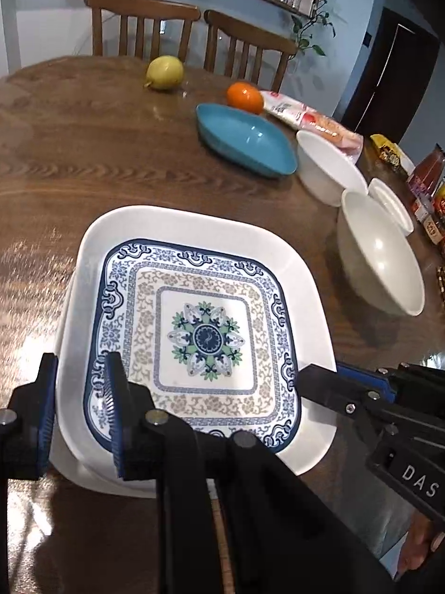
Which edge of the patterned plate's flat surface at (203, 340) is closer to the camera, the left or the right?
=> left
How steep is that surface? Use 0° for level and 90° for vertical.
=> 2°
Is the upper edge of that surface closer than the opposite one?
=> no
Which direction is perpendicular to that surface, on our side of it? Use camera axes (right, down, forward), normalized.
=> (0.42, -0.49, -0.77)
